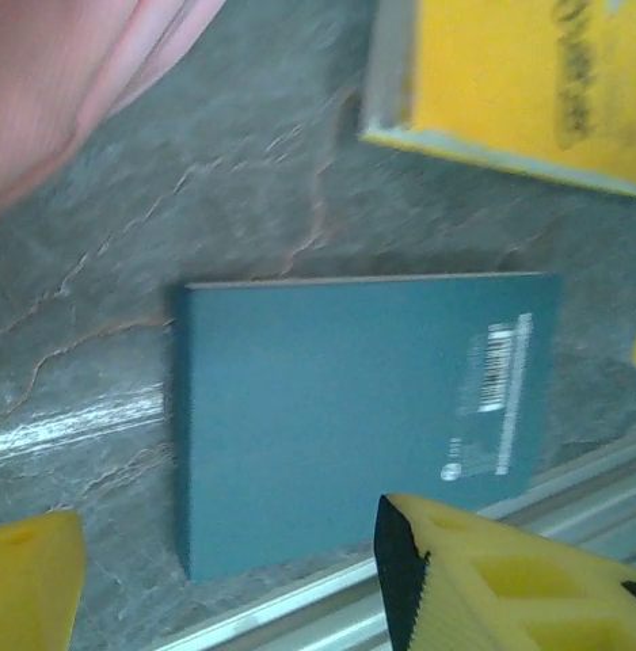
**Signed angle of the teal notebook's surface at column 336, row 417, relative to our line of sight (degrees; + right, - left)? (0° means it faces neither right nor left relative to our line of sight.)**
34

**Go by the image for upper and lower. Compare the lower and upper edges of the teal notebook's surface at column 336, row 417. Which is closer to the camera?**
The upper edge

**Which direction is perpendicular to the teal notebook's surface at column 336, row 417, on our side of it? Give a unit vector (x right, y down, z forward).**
(0.51, 0.20, -0.84)

